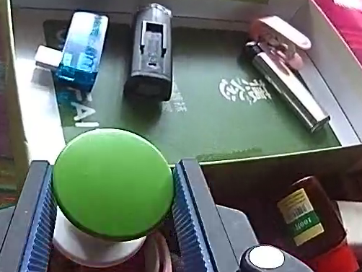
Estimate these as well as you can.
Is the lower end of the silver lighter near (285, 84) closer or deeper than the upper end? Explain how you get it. Ends: lower (322, 126); upper (247, 43)
Axis, upper to lower (right, down, forward): [0.57, 0.76, -0.32]
Result: closer
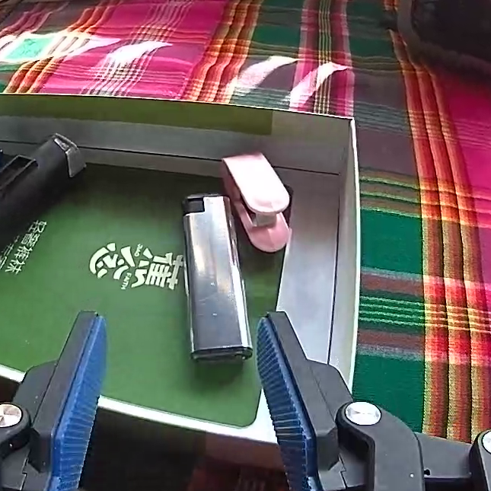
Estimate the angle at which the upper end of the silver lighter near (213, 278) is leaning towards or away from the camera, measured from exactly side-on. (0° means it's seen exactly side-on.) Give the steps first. Ends: upper (205, 194); lower (220, 361)
Axis, lower to upper (right, down, forward): [-0.12, -0.79, 0.61]
Result: away from the camera by 35 degrees
